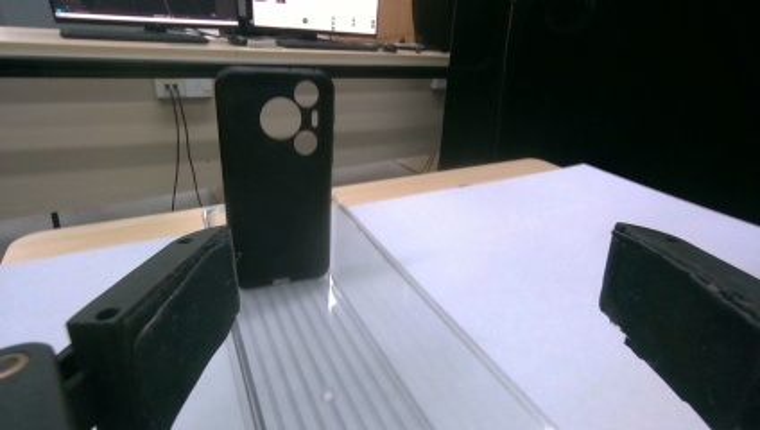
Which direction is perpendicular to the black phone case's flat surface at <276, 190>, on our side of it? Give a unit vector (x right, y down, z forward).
(0.36, 0.41, -0.84)
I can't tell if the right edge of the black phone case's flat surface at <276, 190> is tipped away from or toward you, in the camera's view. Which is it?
away
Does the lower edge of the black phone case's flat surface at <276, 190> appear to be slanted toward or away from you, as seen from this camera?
away
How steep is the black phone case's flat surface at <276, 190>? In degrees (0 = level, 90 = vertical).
87°
